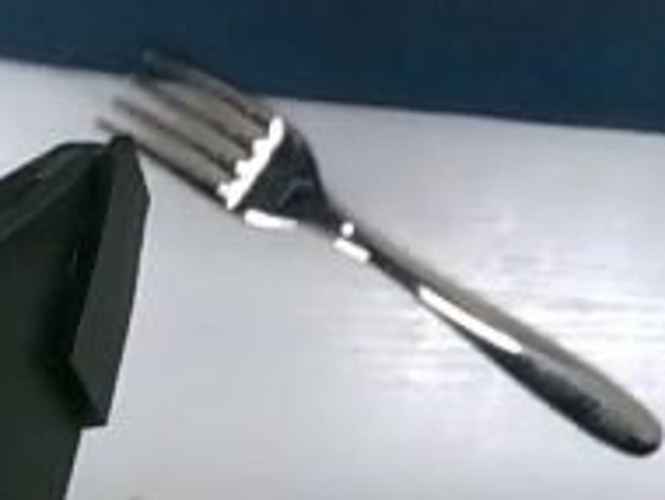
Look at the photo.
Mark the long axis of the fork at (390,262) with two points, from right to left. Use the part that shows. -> (658,447) and (127,80)
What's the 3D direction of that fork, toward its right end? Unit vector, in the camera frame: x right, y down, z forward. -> x=0.75, y=0.51, z=0.41
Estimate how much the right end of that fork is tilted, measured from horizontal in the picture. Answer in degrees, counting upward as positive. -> -35
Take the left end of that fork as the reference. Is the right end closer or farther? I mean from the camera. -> farther
